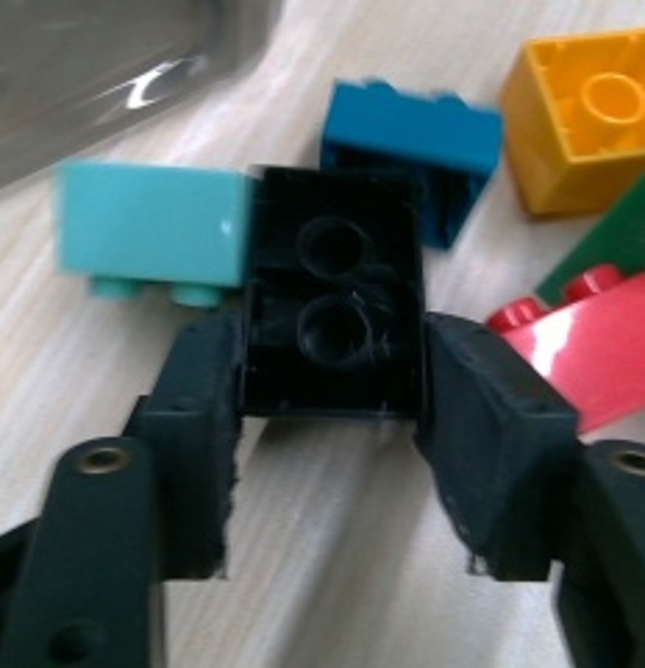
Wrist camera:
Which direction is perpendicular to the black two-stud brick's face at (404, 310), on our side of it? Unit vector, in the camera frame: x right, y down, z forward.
[0.08, -0.17, -0.98]
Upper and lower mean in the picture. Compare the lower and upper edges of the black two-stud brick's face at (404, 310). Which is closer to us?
lower
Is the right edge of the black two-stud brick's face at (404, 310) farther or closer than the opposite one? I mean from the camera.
farther
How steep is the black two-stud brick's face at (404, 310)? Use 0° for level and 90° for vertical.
10°
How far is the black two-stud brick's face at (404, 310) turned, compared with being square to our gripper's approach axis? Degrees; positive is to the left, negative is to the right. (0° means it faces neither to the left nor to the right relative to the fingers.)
-1
